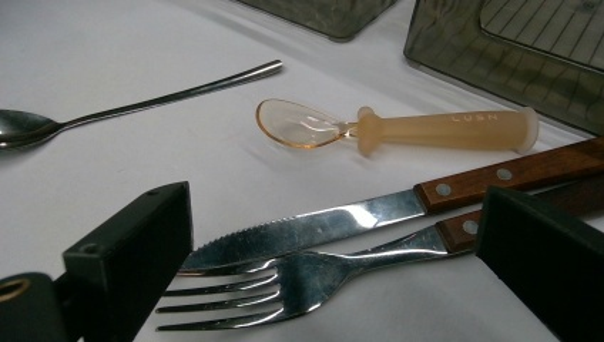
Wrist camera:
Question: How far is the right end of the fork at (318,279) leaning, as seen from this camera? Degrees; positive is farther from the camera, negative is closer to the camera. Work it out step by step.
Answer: Ends: right (465,223); left (160,338)
Axis, left to right (right, down, forward): x=0.94, y=-0.32, z=0.11
Result: 3

